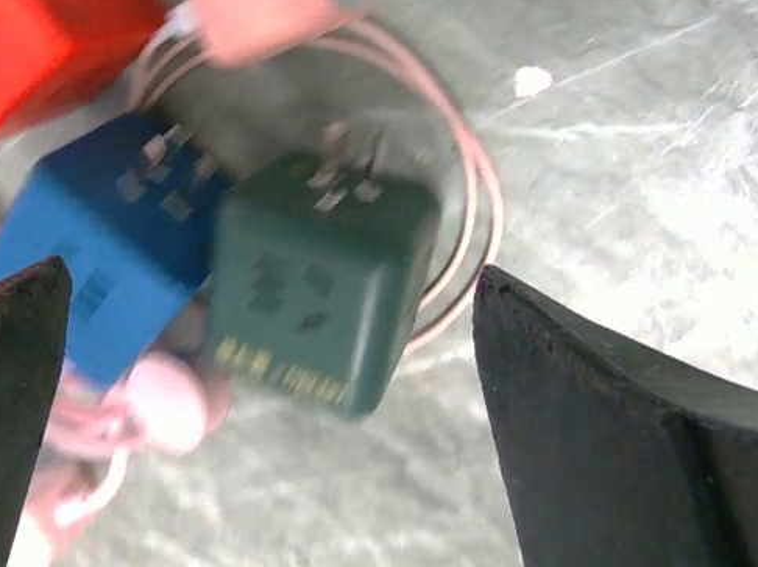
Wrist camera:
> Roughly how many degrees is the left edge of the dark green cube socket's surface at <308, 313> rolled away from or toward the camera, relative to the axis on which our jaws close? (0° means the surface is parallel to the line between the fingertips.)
19 degrees away
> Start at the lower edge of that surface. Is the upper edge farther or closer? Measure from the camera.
Closer
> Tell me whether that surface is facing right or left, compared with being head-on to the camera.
Left
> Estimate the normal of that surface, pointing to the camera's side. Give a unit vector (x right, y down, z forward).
(-0.22, 0.43, -0.88)
